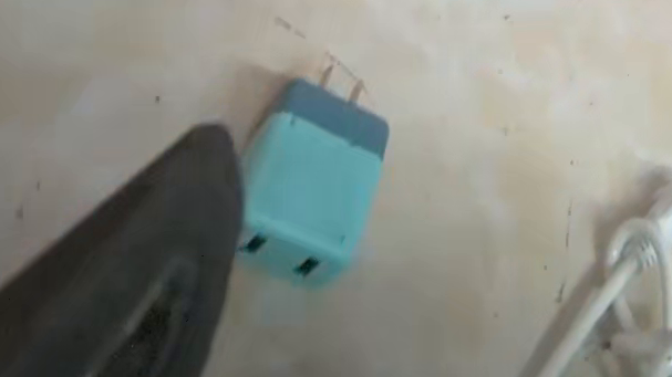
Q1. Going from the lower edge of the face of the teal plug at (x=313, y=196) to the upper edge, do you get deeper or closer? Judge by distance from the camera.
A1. deeper

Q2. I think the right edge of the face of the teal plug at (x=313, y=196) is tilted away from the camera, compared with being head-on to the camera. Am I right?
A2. yes

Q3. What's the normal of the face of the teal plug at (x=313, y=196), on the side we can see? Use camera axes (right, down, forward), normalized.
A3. (0.39, -0.31, -0.87)

